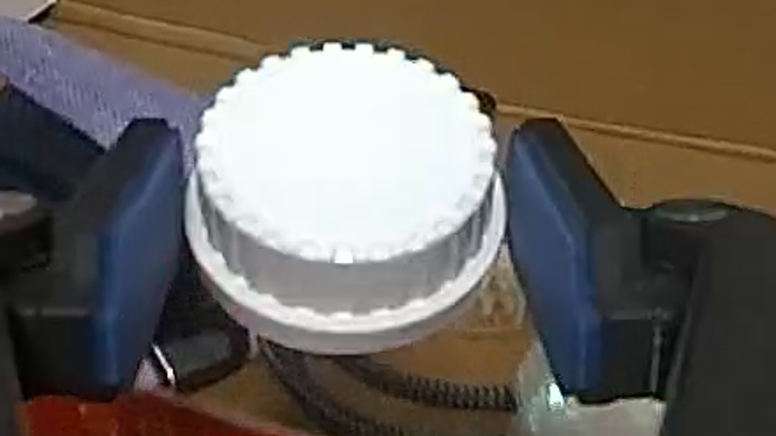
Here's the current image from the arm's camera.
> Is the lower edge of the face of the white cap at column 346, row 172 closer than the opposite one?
Yes.
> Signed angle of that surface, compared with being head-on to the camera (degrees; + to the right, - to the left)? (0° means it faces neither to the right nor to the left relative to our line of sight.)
3
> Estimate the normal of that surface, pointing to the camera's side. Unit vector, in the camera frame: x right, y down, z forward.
x=0.05, y=-0.67, z=-0.74
